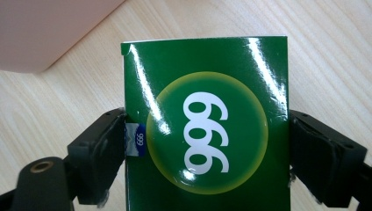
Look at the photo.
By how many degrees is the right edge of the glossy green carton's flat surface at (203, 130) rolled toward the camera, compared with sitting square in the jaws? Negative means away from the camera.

2

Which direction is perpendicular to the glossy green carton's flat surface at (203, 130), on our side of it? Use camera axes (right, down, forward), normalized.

x=-0.03, y=0.05, z=-1.00

